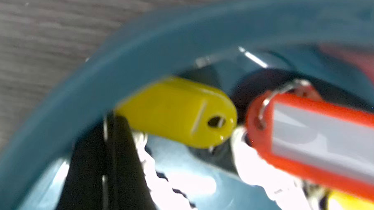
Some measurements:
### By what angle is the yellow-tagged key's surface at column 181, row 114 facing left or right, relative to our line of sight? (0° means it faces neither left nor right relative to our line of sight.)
18° right.

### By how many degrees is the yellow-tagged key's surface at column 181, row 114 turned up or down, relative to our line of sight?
33° down.

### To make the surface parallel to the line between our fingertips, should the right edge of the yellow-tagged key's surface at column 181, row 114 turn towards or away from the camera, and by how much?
Turn it 1° towards the camera.

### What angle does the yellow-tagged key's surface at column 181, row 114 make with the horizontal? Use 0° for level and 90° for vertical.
4°.

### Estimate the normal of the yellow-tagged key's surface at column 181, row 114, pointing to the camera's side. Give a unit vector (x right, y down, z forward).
[0.28, 0.49, -0.82]

